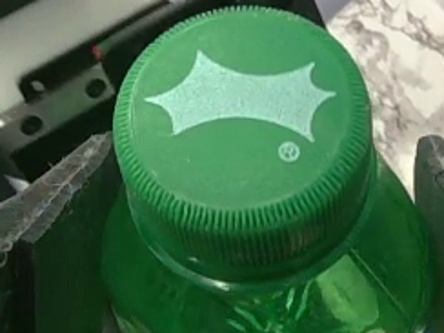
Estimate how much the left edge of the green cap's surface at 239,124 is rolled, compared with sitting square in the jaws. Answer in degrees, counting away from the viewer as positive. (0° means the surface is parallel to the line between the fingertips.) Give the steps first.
Normal (right, down, forward): [-0.10, -0.48, -0.87]
Line between the fingertips: [0.99, -0.01, -0.13]
Result: -1
